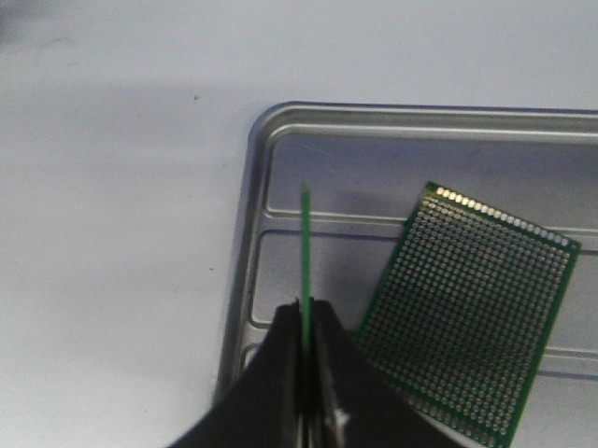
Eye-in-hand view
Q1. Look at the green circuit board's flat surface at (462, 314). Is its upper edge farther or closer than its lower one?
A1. Farther

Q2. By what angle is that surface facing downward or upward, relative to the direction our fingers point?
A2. Up by 40 deg

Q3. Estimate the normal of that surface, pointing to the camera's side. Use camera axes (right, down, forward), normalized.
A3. [-0.08, -0.32, -0.95]

